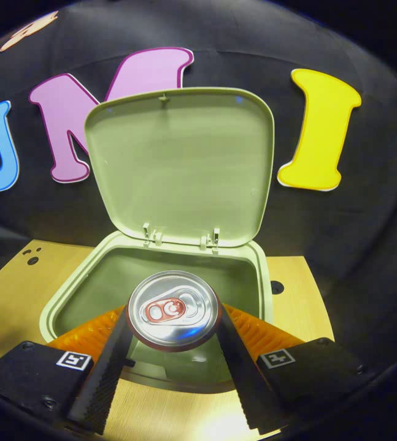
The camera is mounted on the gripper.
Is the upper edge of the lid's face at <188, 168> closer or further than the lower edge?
closer

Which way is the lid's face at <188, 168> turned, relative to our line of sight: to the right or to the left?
left

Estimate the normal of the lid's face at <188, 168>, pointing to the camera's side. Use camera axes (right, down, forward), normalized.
(-0.18, 0.55, -0.82)

